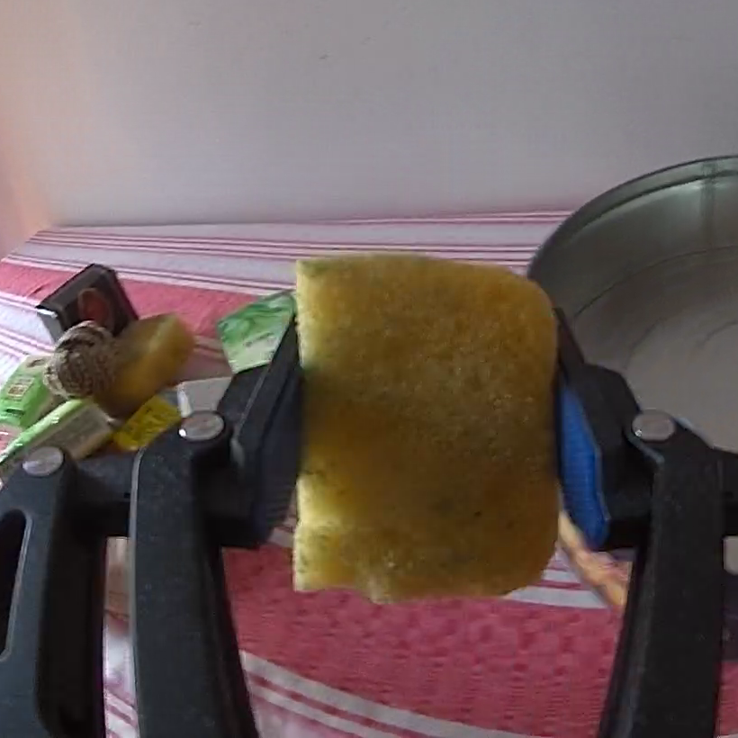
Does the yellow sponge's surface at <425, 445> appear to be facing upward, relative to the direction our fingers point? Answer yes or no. Yes.
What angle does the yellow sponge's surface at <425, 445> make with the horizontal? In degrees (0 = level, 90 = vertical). 46 deg.
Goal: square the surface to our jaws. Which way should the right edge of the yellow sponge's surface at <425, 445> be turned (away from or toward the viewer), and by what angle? Turn it 1 deg toward the viewer.
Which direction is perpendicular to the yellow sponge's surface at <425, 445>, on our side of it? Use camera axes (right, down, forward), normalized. [-0.07, -0.03, -1.00]
